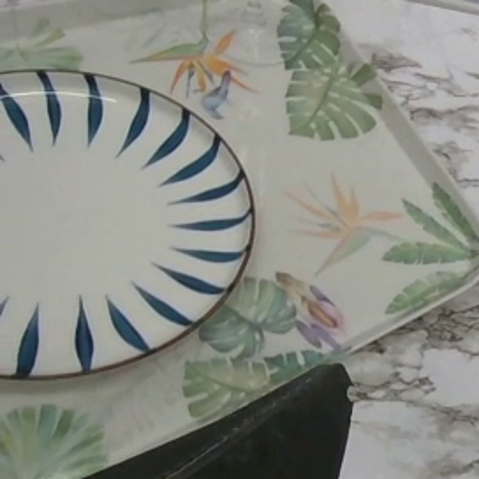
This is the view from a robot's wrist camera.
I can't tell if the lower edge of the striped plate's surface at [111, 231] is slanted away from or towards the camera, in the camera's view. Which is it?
Towards.
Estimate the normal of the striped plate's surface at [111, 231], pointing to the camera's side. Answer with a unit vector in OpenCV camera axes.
x=-0.02, y=-0.49, z=-0.87
